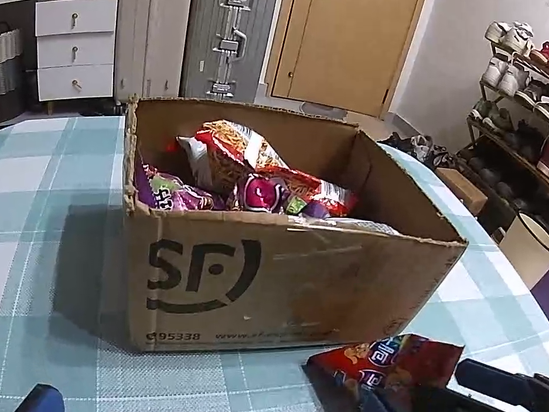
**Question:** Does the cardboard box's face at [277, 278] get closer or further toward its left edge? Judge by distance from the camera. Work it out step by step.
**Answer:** Normal (right, down, forward): (0.23, 0.59, -0.77)
Result: Closer

